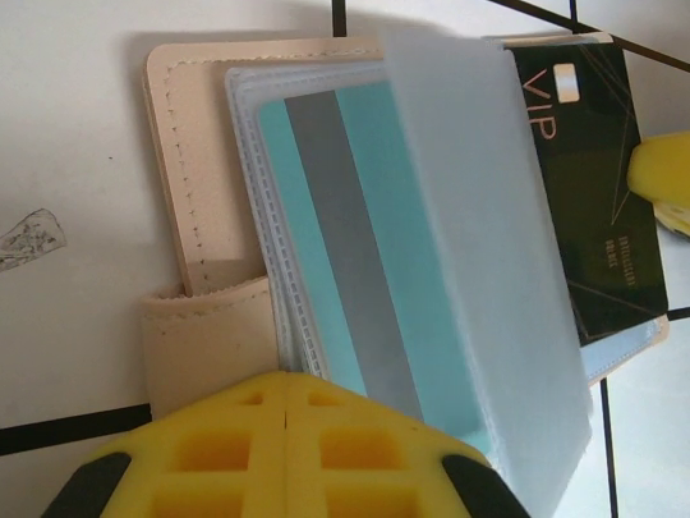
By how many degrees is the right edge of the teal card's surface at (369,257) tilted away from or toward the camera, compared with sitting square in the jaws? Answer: 29 deg away
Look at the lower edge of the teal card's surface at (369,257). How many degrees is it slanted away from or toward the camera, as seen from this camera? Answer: 2 deg toward
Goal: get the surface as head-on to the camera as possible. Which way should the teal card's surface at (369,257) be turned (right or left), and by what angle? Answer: turn it 39 deg left
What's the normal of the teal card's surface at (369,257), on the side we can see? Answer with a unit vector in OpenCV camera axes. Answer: [0.59, -0.02, -0.81]
